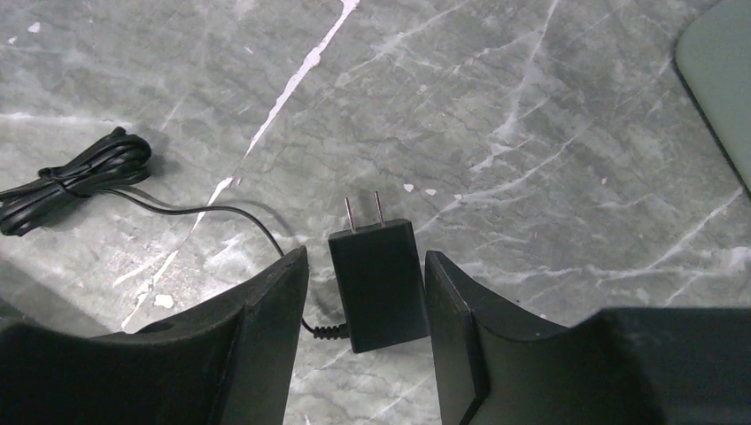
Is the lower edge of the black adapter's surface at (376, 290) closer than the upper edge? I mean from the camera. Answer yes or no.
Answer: no
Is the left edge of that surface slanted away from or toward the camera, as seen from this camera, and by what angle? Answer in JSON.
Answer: {"direction": "toward", "degrees": 1}
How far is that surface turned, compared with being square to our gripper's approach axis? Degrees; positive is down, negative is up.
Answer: -43
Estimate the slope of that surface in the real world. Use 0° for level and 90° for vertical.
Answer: 5°
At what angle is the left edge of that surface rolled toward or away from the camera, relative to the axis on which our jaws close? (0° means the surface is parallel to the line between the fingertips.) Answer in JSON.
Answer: {"direction": "toward", "degrees": 3}
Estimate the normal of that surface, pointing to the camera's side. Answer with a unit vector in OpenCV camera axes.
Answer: x=0.02, y=0.12, z=-0.99
